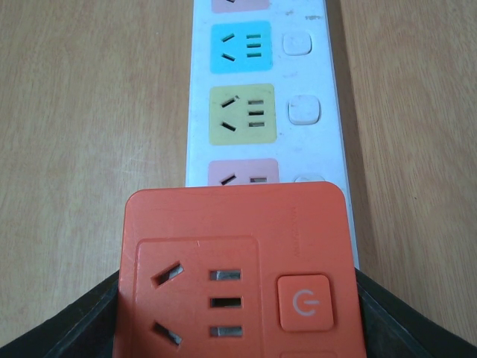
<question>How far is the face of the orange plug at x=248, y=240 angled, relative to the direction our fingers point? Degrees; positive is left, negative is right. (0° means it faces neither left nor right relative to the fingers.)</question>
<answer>4</answer>
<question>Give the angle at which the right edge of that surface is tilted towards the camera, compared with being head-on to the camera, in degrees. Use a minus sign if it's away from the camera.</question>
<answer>1</answer>
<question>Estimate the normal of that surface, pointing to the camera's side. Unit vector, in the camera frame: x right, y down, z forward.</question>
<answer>[-0.06, -0.30, -0.95]</answer>
